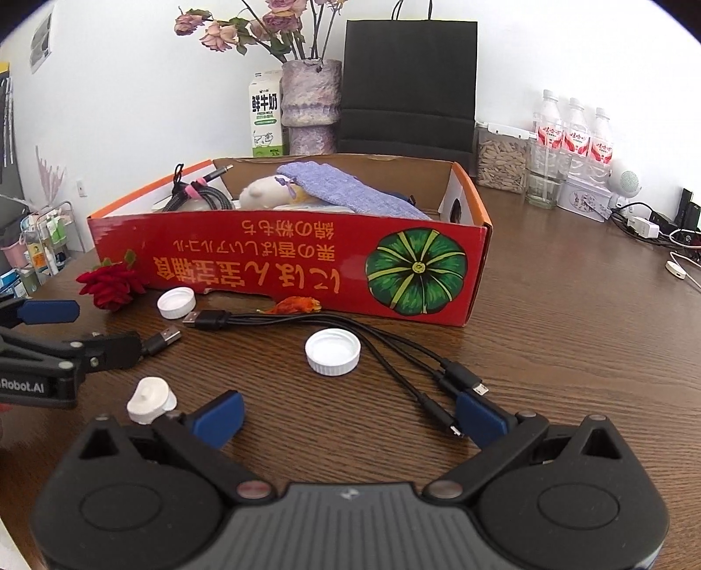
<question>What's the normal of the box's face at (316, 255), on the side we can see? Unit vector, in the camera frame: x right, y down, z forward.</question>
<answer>[-0.20, 0.55, -0.81]</answer>
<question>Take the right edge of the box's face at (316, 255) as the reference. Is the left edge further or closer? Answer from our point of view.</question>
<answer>Further</answer>
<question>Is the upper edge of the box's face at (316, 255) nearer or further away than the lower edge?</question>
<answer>Nearer</answer>
